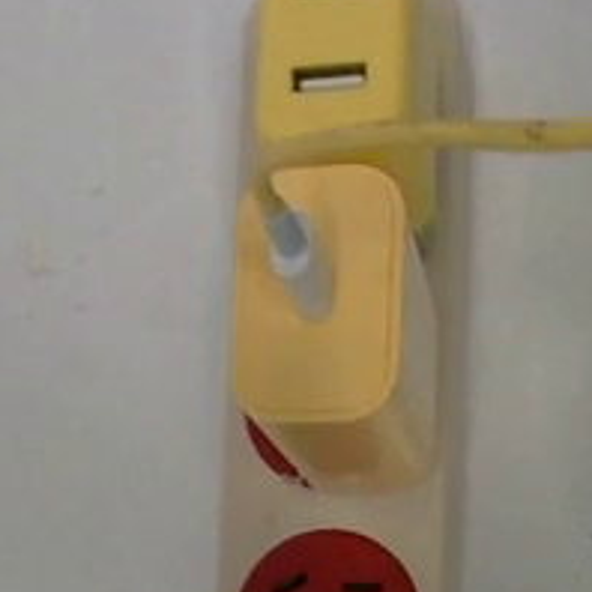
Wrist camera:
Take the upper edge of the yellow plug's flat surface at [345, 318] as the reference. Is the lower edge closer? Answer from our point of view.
Yes
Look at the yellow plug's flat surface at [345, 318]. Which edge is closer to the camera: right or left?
Right
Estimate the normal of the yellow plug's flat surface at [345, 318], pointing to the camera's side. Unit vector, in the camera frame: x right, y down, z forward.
x=-0.25, y=-0.39, z=-0.89
